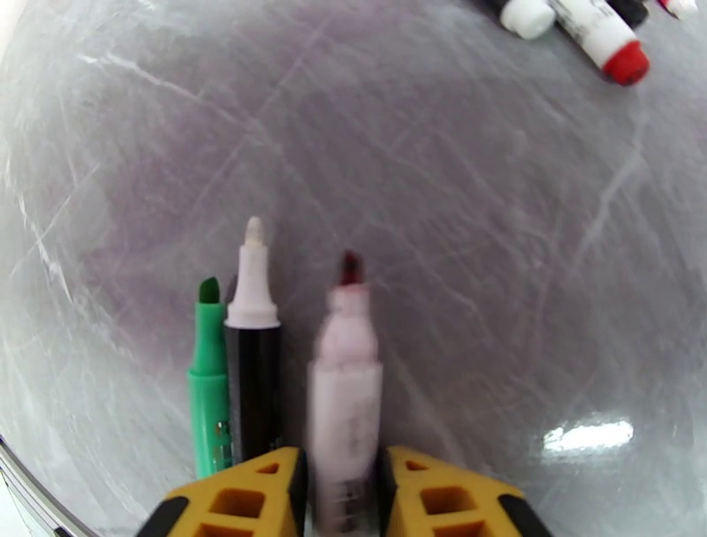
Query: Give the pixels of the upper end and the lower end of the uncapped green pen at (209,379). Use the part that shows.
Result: (213,277) and (213,478)
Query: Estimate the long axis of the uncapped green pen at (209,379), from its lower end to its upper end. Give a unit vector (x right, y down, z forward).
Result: [0.07, -1.00, 0.04]
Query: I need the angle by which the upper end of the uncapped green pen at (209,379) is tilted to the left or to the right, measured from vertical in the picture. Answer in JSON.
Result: {"direction": "none", "degrees": 0}
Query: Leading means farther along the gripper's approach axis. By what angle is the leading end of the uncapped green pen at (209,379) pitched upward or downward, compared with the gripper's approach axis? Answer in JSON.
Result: {"direction": "up", "degrees": 62}
